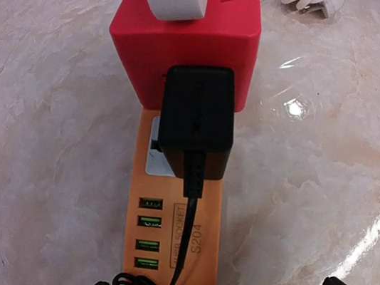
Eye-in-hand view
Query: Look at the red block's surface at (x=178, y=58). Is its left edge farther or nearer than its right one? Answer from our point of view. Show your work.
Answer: Normal (right, down, forward): [-0.13, 0.92, -0.38]
Result: Farther.
